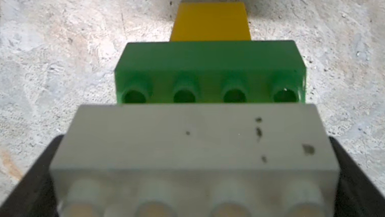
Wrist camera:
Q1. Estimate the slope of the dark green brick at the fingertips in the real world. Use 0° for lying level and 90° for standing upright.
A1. 1°

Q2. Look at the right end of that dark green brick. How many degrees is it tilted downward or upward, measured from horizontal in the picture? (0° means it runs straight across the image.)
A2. 0°

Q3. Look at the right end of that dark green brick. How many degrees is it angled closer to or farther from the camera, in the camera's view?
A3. 2° farther

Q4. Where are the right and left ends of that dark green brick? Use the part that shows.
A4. <305, 72> and <114, 73>

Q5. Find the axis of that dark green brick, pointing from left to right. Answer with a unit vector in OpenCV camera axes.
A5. (1.00, 0.00, -0.01)

